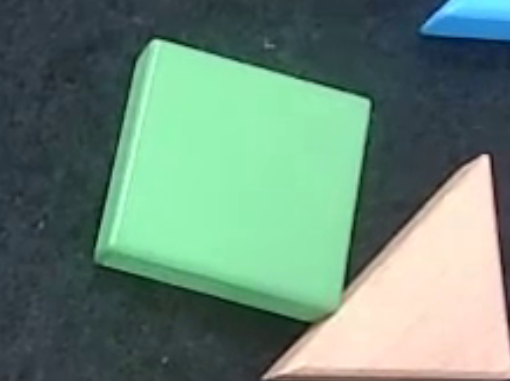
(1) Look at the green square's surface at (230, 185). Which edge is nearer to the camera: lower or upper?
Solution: Lower
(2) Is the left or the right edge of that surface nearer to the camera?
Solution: Left
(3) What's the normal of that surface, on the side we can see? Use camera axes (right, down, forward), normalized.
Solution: [0.39, -0.30, -0.87]
